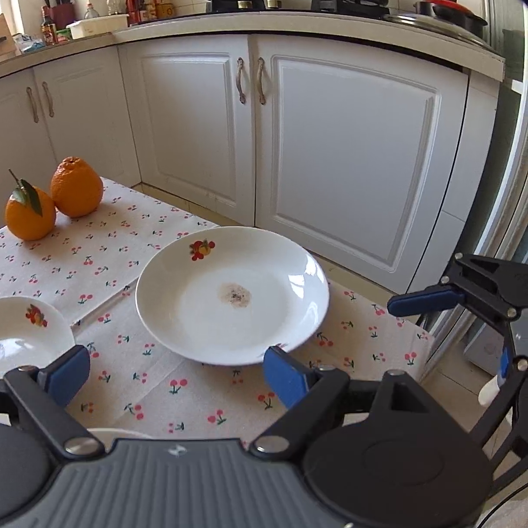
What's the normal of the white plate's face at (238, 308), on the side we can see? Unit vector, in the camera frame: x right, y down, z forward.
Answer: [0.00, -0.74, -0.67]
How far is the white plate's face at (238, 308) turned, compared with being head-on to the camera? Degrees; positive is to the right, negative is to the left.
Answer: -3
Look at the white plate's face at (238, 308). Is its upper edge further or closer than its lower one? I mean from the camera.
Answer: further
